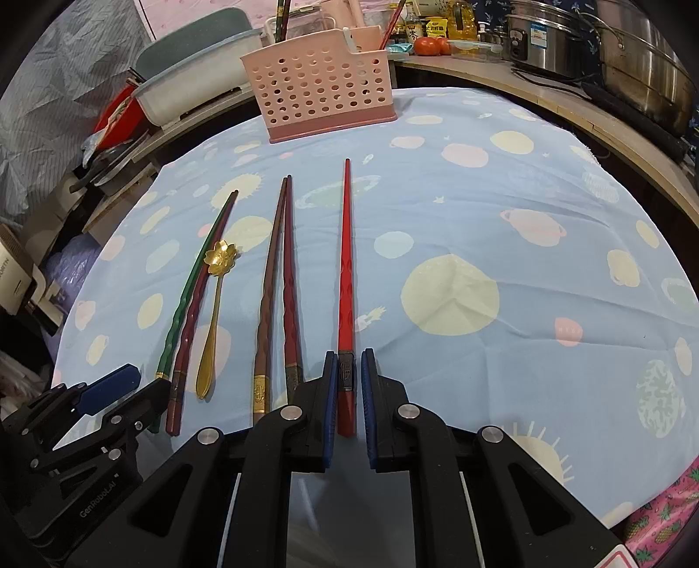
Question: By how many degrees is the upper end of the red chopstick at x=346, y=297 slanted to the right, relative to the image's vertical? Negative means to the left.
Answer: 0

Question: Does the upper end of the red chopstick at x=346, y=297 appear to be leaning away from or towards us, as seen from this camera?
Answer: away from us

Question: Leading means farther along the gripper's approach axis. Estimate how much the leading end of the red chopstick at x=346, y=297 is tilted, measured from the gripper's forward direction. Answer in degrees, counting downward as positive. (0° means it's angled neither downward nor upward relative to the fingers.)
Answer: -39

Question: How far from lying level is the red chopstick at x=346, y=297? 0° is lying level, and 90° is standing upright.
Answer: 1 degree

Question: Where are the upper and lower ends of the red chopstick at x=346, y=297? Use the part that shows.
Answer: x=347, y=158 and x=346, y=436

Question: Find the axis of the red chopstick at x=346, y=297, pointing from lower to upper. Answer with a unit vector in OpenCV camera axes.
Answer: (0.00, -0.78, 0.62)

